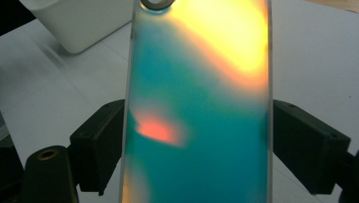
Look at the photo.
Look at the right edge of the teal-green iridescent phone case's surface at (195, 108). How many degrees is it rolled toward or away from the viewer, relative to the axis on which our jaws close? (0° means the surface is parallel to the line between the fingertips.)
toward the viewer by 1 deg
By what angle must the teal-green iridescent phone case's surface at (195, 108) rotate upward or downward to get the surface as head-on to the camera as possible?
turn it downward by 3 deg
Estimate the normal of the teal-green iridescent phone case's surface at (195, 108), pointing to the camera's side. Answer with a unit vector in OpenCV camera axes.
[0.00, -0.09, -1.00]
